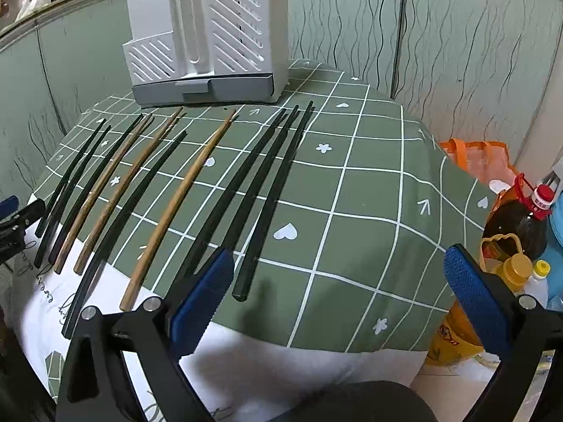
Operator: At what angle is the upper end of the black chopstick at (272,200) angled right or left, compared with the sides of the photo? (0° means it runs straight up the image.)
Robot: 21° right
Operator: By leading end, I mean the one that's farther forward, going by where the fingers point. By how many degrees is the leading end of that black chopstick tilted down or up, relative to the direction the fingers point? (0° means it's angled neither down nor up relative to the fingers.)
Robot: 27° up
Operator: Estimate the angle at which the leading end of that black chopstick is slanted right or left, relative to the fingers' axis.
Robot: 7° right
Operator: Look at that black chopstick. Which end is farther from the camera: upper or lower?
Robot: upper
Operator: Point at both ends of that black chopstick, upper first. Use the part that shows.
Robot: (312,102) and (237,300)
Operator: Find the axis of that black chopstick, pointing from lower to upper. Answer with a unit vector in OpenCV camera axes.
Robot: x=0.25, y=-0.75, z=0.61
